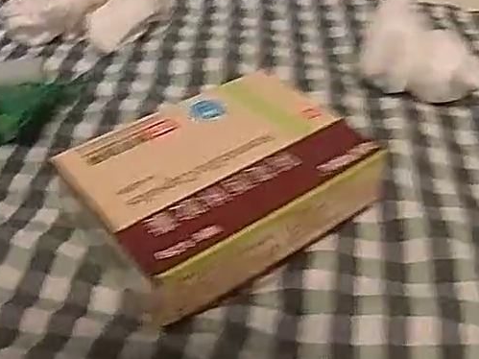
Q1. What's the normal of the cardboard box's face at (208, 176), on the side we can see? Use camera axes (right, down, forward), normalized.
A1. (0.03, -0.75, -0.66)

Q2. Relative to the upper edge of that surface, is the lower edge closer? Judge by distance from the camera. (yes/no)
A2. yes

